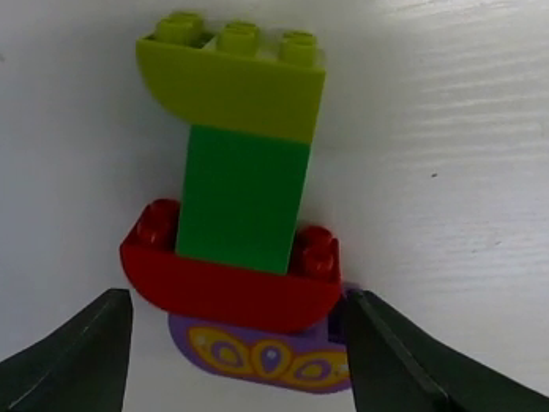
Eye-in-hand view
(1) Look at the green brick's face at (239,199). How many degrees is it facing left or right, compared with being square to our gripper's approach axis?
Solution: 7° left
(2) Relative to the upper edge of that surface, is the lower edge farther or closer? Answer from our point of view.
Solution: farther
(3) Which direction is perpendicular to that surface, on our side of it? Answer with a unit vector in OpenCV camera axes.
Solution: x=-0.07, y=0.40, z=-0.91
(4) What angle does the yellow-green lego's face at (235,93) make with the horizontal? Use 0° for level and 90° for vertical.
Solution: 2°
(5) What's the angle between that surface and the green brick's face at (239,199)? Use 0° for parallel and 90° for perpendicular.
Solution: 1°
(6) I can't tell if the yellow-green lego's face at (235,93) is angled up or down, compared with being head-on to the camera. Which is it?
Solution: down
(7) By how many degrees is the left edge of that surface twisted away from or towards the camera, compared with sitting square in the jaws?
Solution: 6° away
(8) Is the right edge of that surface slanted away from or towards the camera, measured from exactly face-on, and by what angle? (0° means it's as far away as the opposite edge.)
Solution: 7° towards
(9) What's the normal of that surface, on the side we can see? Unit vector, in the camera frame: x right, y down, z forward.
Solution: x=-0.06, y=0.41, z=-0.91
